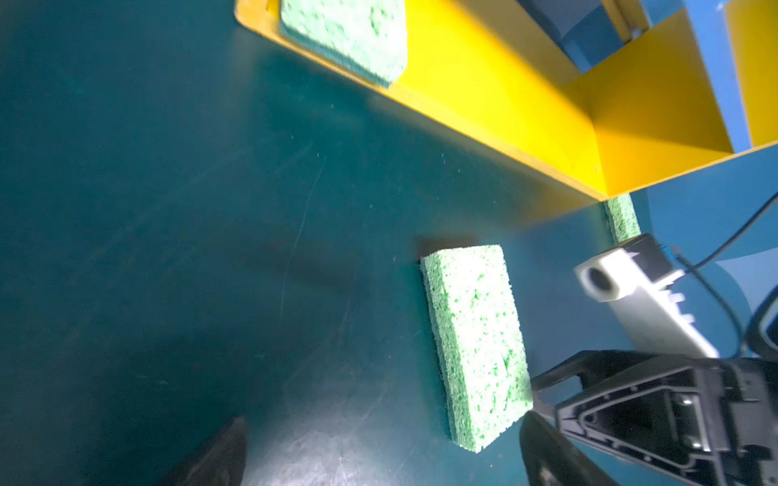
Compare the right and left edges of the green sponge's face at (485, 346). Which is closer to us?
left
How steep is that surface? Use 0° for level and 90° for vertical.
3°
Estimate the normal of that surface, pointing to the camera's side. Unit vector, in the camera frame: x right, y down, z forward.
(0.54, -0.25, -0.81)
